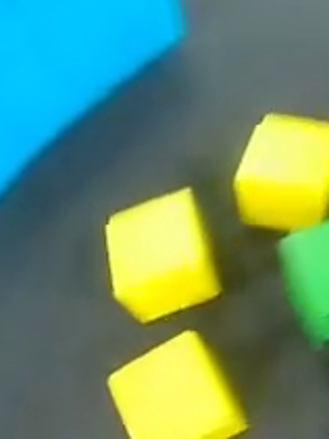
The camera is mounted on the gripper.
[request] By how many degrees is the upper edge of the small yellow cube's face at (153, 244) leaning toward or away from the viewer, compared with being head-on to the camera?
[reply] Away from the viewer by 25°.
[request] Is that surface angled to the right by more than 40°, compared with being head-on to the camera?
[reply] No.
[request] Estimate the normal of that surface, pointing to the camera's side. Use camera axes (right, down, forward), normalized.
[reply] (-0.28, -0.46, -0.84)
